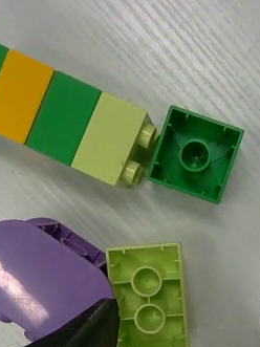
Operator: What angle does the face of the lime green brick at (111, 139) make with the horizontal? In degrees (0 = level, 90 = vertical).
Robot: 0°
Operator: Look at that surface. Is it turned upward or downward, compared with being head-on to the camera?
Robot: upward
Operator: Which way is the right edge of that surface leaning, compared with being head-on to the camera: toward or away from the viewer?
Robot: toward the viewer
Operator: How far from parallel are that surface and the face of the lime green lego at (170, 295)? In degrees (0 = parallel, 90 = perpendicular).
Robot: 2°
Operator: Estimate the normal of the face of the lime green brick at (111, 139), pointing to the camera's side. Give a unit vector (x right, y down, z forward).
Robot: [-0.16, -0.08, -0.98]
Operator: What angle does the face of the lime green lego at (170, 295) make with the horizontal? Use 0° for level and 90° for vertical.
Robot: 2°
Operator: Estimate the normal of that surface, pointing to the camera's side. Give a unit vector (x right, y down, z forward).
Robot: [-0.13, -0.08, -0.99]
